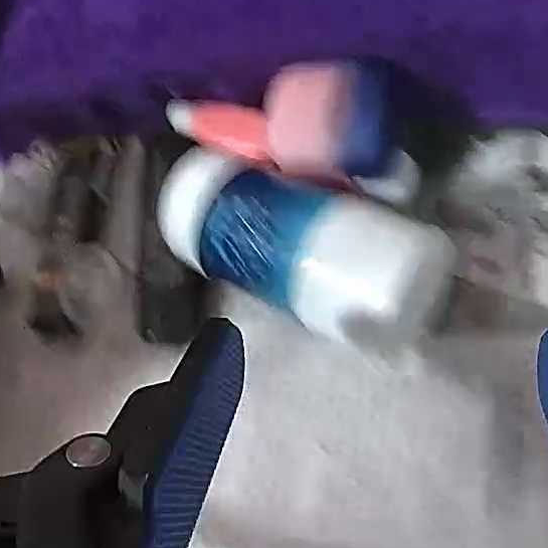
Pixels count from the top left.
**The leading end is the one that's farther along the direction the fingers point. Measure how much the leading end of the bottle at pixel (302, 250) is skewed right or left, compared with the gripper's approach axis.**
Left by 66°.

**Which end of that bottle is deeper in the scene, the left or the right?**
The left end.

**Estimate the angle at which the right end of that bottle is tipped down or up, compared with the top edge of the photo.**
Down by 21°.

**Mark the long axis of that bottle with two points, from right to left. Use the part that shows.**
(445, 303) and (161, 194)

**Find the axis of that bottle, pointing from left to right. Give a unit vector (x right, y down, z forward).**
(0.82, 0.34, -0.46)

